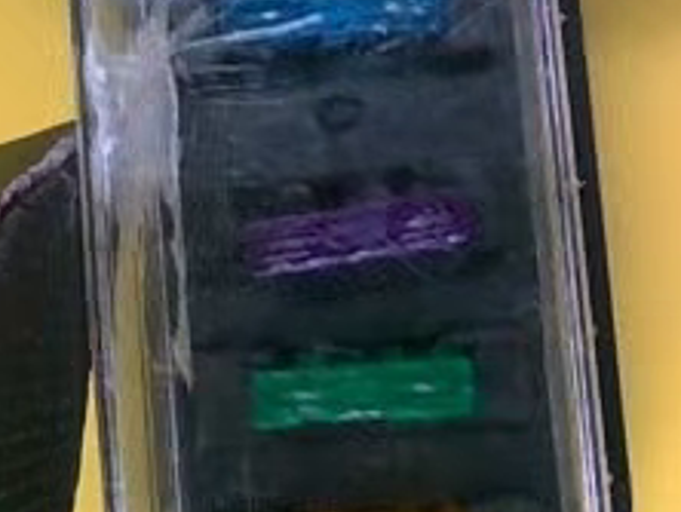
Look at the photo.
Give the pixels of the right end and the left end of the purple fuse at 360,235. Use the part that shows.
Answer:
477,216 and 244,254
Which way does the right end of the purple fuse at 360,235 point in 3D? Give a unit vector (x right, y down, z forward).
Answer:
x=0.99, y=-0.16, z=-0.06
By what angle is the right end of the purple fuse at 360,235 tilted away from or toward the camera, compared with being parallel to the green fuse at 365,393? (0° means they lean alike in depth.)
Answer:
Away by 3 degrees
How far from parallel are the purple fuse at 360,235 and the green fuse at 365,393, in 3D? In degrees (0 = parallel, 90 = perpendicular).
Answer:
5 degrees
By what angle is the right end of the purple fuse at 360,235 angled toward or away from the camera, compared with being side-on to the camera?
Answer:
Toward by 2 degrees
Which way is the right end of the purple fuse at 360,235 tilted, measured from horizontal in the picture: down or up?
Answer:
Up
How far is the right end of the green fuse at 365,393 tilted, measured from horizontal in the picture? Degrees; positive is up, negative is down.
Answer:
4
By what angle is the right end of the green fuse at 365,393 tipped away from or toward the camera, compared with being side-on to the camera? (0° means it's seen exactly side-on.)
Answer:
Toward by 6 degrees
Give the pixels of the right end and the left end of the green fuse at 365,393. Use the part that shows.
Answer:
475,384 and 254,401
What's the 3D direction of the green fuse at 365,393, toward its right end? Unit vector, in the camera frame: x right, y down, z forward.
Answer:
x=0.99, y=-0.08, z=-0.11
